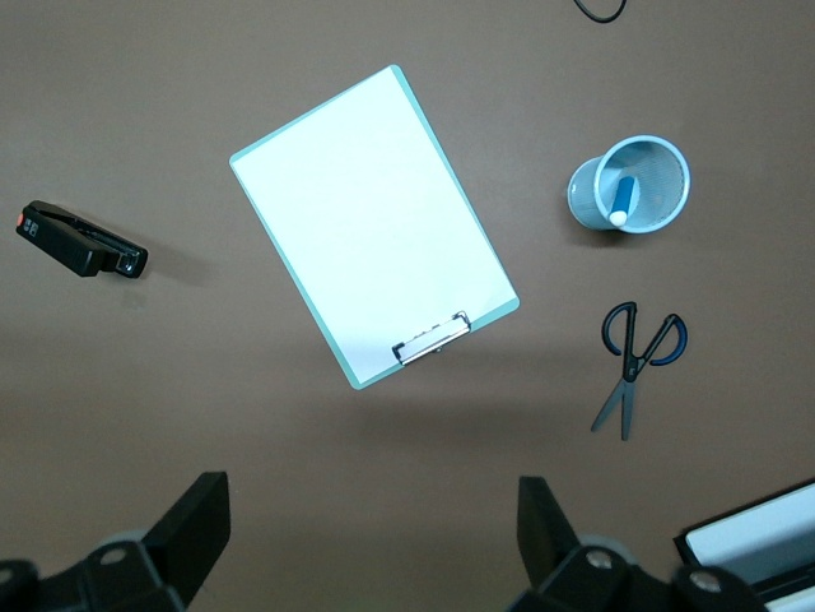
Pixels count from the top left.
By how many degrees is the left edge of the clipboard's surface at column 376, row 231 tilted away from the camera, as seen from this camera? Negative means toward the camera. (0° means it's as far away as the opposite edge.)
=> 6
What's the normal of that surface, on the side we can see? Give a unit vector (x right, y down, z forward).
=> (-0.05, 0.10, -0.99)
